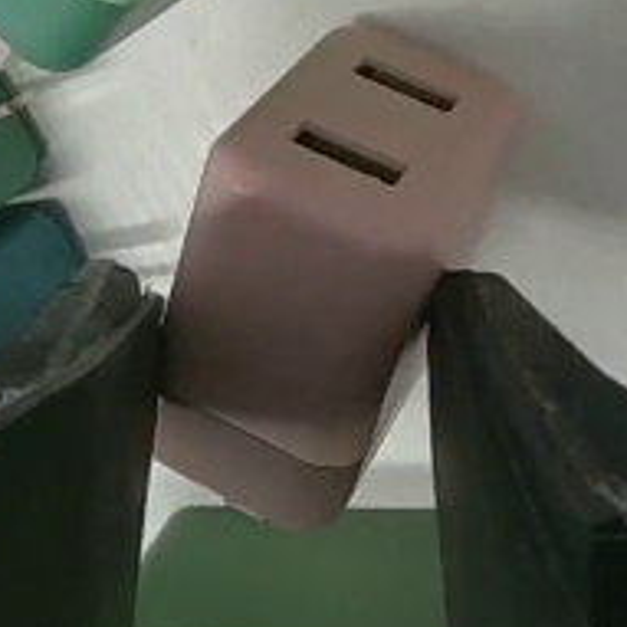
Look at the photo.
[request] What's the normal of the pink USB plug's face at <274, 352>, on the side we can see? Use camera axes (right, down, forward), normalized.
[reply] x=-0.26, y=0.52, z=-0.81
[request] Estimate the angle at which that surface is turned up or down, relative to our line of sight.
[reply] down by 34°
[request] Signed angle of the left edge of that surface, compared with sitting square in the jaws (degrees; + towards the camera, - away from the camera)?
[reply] -15
